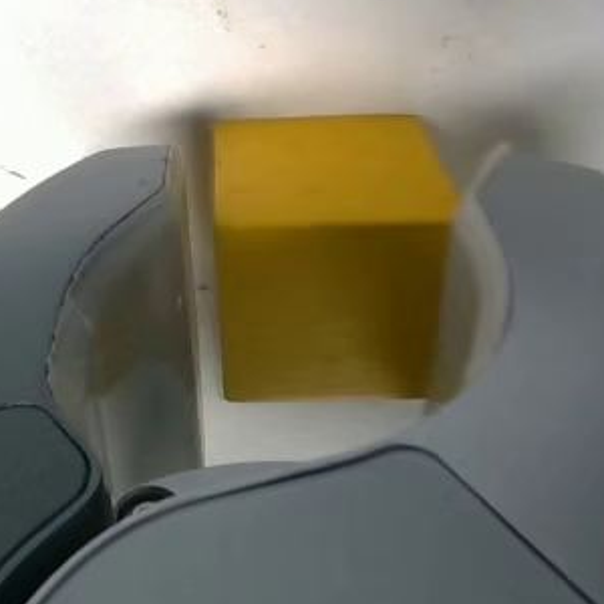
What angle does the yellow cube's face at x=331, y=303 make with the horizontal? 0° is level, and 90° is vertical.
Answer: 8 deg
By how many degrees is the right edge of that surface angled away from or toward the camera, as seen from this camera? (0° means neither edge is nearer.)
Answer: 3 deg away
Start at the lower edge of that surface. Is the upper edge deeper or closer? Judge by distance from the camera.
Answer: closer
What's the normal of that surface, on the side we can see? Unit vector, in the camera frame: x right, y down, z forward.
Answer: (0.01, 0.53, -0.85)
